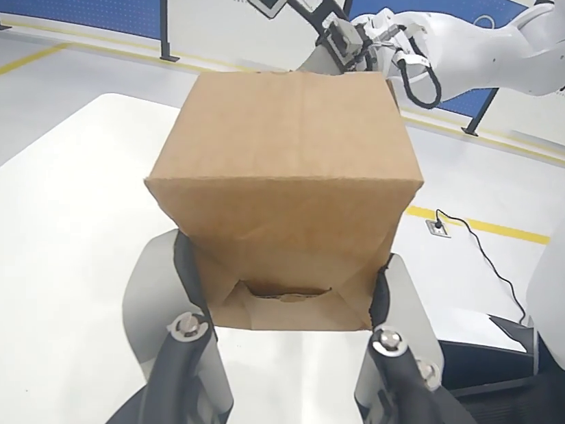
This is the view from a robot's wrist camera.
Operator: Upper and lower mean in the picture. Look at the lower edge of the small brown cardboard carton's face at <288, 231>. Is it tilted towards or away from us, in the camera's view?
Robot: Away.
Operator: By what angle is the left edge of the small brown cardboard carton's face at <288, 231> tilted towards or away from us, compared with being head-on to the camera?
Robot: 4 degrees away.
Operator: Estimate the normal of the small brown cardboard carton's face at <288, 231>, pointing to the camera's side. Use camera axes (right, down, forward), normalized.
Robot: [-0.06, 0.67, -0.74]
